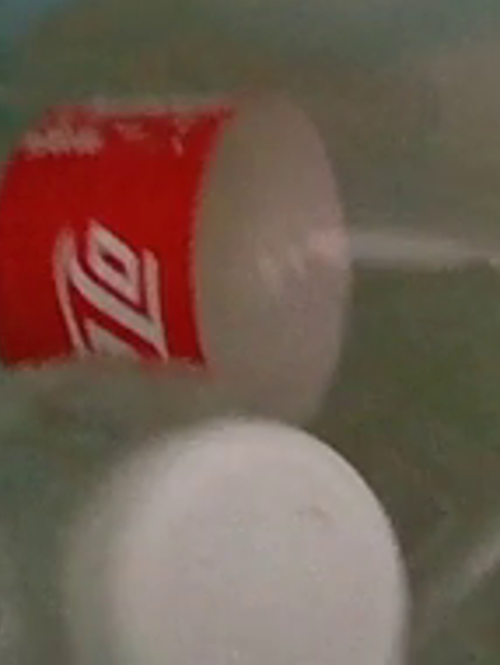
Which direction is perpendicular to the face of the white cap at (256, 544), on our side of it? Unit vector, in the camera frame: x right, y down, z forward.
[0.40, -0.12, -0.91]
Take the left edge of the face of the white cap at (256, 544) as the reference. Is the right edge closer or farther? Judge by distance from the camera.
farther
